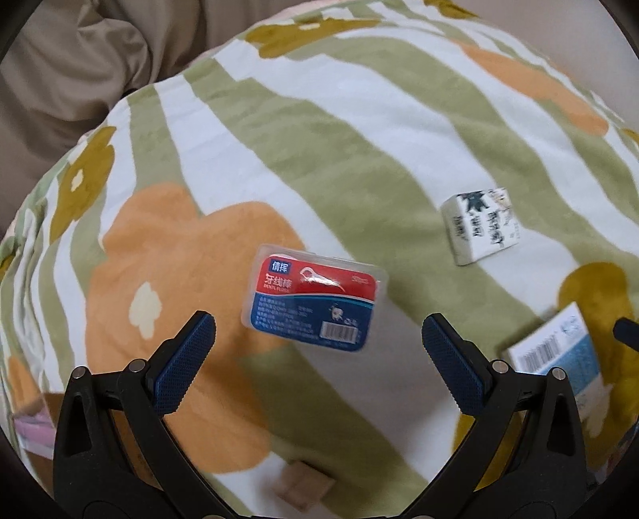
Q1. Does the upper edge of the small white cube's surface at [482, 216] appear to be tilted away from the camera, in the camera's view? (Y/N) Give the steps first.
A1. Normal (right, down, forward): [-0.04, -0.29, -0.96]
Result: Y

